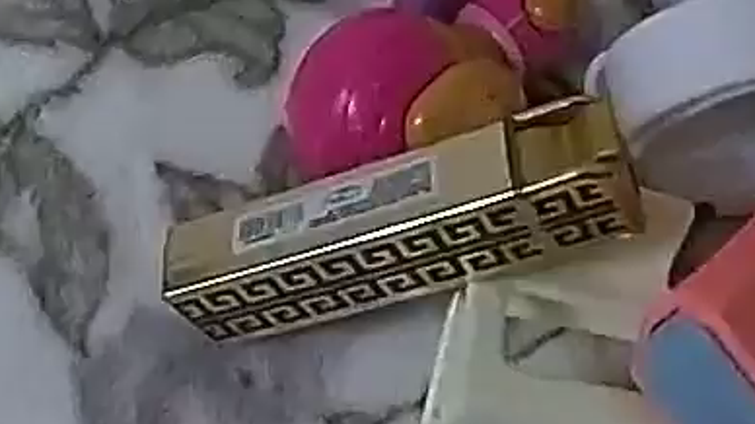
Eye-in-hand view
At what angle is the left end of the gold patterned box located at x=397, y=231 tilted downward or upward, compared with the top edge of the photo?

17 degrees down.

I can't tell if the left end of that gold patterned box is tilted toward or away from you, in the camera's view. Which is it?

Away.

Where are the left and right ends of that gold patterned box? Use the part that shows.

x=164, y=300 and x=629, y=159

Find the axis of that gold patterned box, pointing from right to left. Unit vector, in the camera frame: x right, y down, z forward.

x=-0.91, y=0.28, z=0.29

